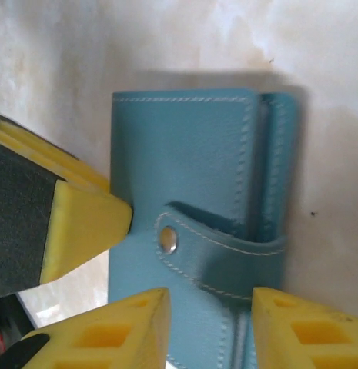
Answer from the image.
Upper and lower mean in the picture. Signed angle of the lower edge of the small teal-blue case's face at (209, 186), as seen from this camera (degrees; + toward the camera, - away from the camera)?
-6
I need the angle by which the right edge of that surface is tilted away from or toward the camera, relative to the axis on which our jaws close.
Toward by 39°
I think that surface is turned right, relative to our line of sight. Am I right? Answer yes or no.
No
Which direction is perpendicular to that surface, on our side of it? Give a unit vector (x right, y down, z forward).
[-0.70, 0.08, -0.71]
